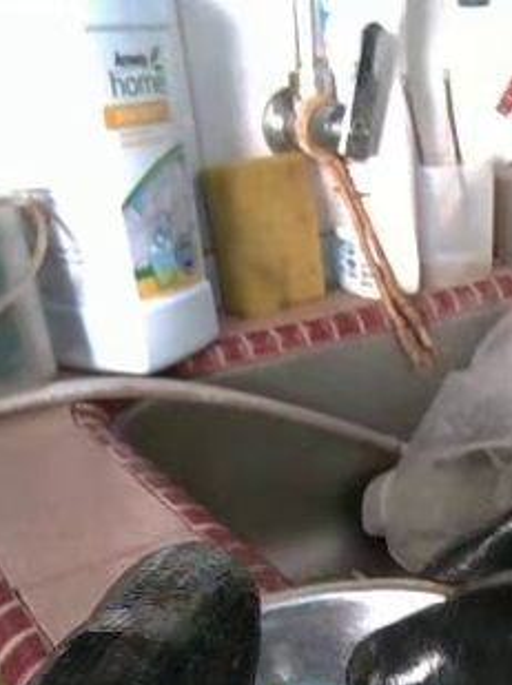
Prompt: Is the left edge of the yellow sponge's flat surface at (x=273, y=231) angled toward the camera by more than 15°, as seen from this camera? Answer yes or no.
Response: Yes.

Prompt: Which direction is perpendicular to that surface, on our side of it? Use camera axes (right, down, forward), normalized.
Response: x=0.47, y=0.13, z=-0.87

